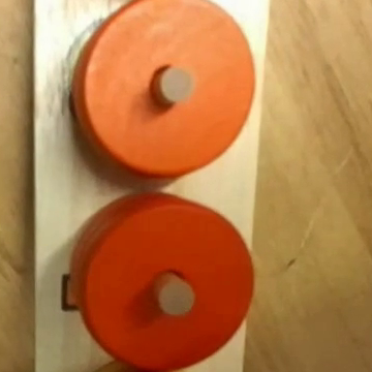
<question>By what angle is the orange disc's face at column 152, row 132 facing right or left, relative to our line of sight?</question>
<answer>right by 10°</answer>
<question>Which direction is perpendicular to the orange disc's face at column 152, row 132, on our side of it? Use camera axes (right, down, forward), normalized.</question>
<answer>x=0.22, y=0.03, z=-0.97</answer>
